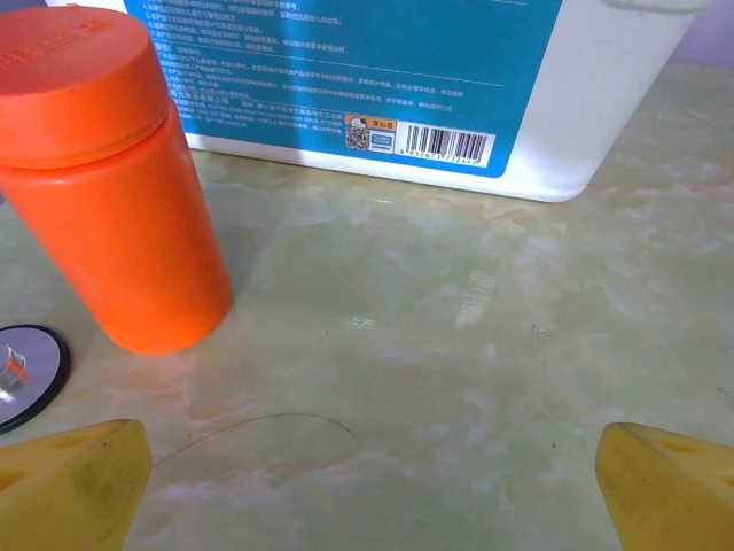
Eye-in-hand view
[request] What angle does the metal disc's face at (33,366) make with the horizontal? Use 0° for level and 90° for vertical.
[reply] 2 deg
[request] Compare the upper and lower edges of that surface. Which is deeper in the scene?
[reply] Upper
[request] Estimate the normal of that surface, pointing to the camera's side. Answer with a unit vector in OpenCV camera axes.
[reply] x=0.08, y=-0.64, z=-0.76
